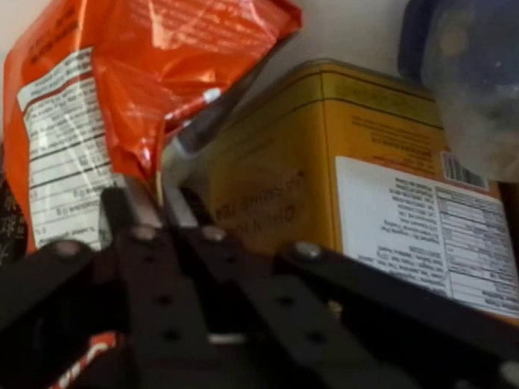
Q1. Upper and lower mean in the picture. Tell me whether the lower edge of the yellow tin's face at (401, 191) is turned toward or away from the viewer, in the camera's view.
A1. toward

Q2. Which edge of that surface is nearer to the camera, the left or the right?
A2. left

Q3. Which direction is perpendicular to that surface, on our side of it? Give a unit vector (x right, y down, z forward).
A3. (0.50, -0.31, -0.81)

